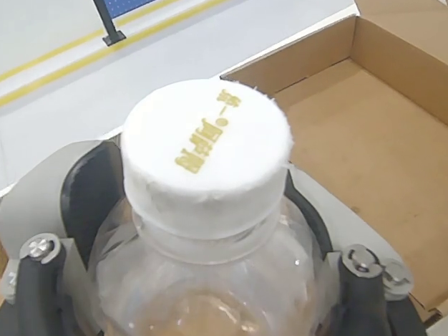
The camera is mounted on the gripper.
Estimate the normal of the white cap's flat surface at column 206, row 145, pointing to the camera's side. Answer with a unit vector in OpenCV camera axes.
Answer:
(0.05, -0.59, -0.81)
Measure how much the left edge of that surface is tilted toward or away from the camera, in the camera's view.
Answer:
Toward the camera by 1 degree.
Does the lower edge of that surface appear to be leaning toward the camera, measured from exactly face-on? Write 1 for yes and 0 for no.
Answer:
1
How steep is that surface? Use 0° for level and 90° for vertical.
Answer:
9 degrees.
